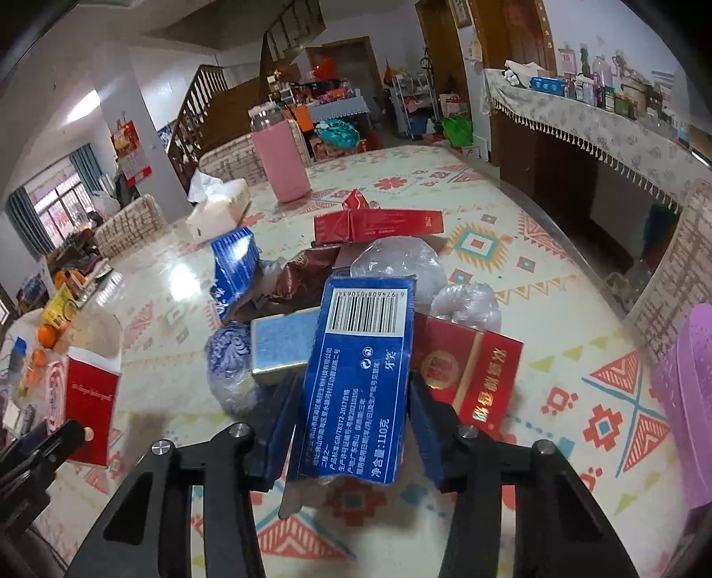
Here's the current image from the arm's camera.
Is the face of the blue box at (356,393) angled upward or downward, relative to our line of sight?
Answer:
up
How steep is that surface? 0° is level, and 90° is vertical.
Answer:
11°
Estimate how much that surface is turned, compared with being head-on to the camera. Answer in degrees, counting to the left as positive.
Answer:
11
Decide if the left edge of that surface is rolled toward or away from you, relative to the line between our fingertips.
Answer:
away
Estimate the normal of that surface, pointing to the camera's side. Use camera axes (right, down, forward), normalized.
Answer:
[-0.19, -0.59, -0.78]
